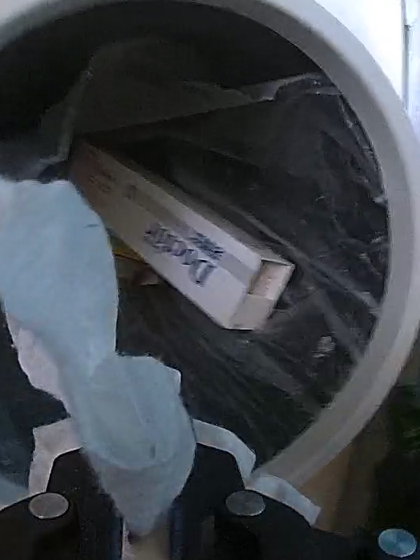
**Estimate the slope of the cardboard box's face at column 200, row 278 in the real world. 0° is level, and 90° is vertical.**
61 degrees

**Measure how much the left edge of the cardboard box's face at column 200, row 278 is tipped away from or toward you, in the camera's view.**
away by 37 degrees

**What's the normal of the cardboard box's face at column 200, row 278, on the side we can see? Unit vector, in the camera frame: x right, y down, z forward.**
(-0.59, 0.01, -0.81)

